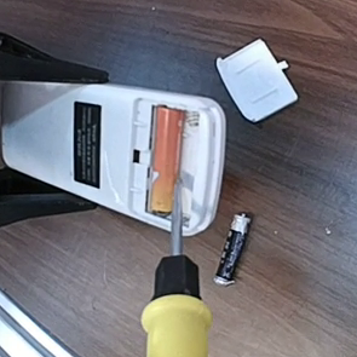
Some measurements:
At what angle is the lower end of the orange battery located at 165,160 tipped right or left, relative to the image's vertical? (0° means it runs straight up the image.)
5° left
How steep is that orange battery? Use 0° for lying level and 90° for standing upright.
24°
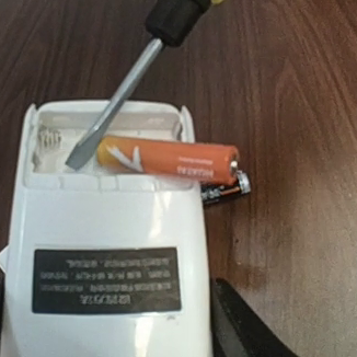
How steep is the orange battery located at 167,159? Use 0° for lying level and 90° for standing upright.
4°
